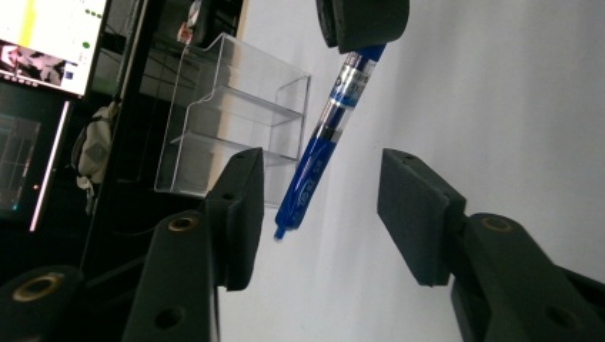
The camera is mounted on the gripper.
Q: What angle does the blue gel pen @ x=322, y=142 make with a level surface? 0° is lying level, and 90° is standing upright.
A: 4°
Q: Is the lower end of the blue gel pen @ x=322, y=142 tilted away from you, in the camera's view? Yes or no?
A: yes
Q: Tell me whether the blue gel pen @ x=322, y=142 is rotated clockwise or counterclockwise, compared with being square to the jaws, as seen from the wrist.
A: CW
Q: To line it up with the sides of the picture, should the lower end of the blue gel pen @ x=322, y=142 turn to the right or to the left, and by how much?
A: turn it 24° right
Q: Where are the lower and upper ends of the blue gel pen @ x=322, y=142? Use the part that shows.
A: x=278, y=239 and x=370, y=38
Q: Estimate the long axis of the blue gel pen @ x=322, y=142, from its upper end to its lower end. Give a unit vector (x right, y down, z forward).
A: x=-0.38, y=0.85, z=0.37
